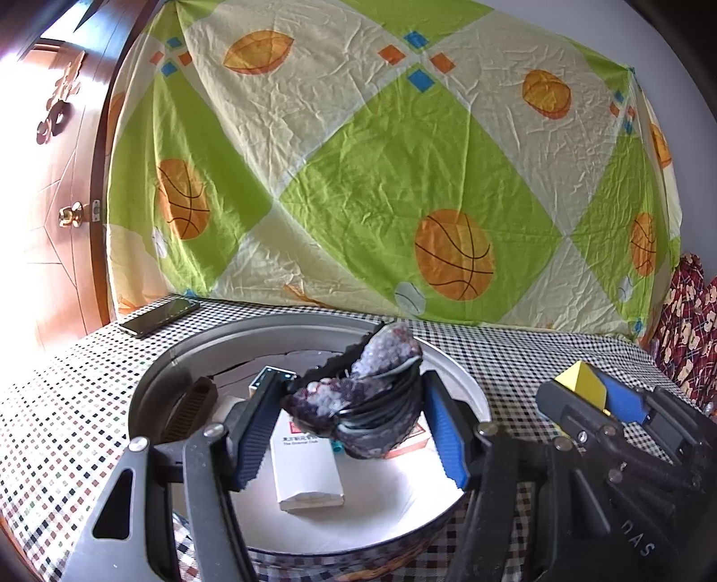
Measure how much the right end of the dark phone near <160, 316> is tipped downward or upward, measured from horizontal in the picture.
Up by 25°.
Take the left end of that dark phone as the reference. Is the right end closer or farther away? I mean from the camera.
Farther away.
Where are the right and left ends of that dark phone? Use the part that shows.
<198, 299> and <122, 334>
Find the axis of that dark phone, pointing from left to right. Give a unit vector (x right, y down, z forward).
x=0.30, y=-0.27, z=0.91
